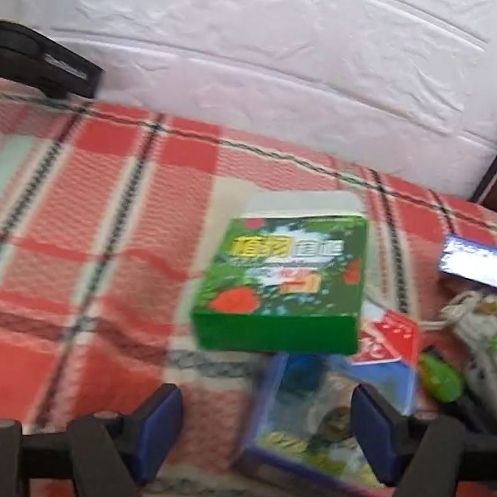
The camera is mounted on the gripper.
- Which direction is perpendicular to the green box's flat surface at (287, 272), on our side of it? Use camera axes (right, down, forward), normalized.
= [-0.19, -0.81, -0.56]
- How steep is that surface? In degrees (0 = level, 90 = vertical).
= 27°
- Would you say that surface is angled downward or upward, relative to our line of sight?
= upward
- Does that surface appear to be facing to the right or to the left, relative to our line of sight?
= to the left
